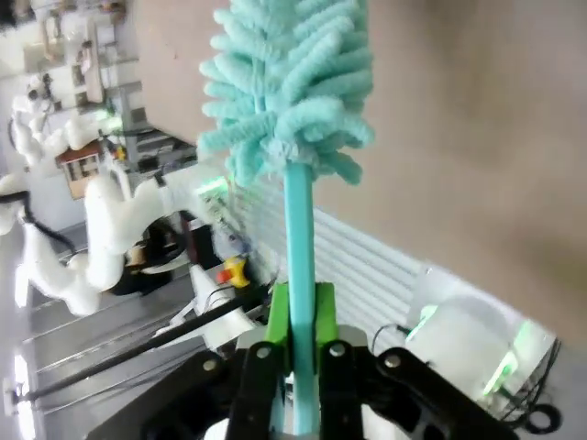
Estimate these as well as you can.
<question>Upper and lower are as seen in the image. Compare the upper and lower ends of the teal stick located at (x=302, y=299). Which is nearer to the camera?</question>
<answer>Upper</answer>
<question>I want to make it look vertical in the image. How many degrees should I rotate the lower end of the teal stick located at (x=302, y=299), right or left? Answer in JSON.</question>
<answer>{"turn": "left", "degrees": 2}</answer>
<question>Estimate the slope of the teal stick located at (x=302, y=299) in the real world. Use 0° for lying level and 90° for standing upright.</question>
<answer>15°</answer>
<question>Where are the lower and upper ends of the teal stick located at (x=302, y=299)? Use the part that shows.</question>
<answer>(x=305, y=434) and (x=298, y=163)</answer>
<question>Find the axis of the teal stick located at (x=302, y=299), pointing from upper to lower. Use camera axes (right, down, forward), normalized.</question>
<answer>[0.03, 1.00, 0.09]</answer>
